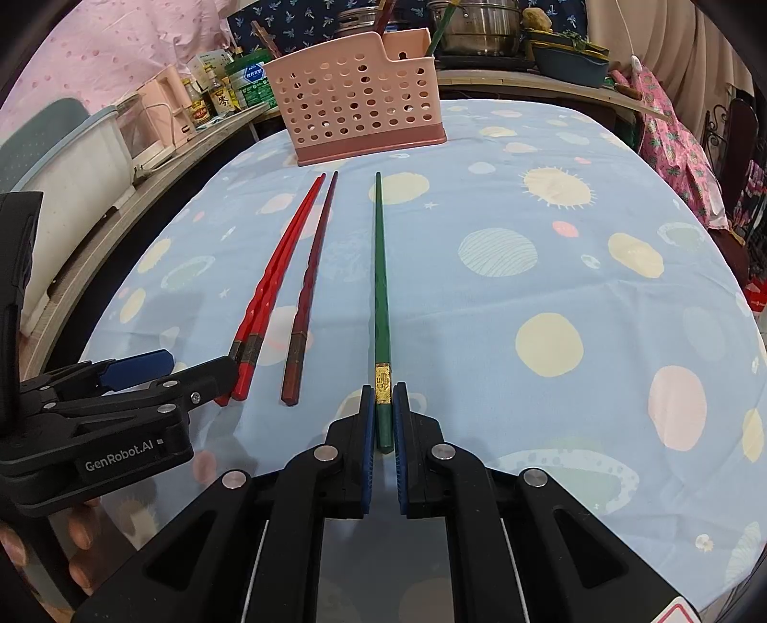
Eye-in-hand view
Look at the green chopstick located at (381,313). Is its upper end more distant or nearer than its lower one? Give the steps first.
Ends: upper (378,172); lower (385,454)
Axis, lower to upper (right, down, forward): (-0.02, -0.77, 0.64)
Result: more distant
